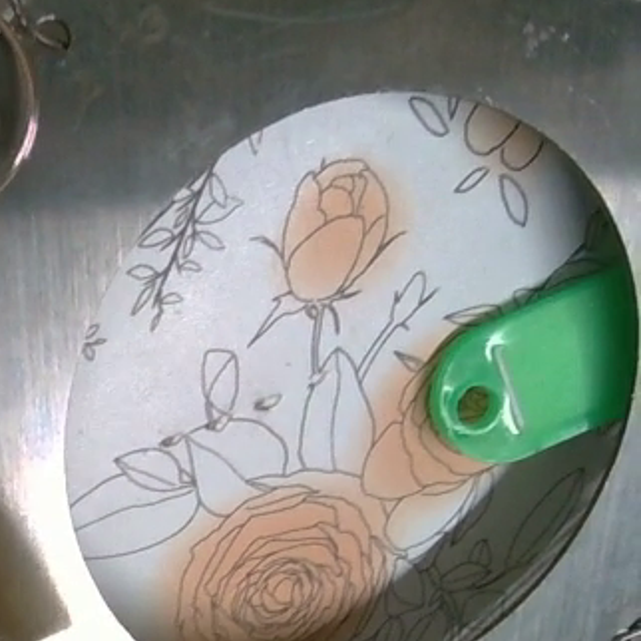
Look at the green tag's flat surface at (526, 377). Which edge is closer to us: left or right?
left
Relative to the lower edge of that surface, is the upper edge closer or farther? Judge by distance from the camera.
closer
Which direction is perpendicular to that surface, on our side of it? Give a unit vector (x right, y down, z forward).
x=0.37, y=0.17, z=-0.91
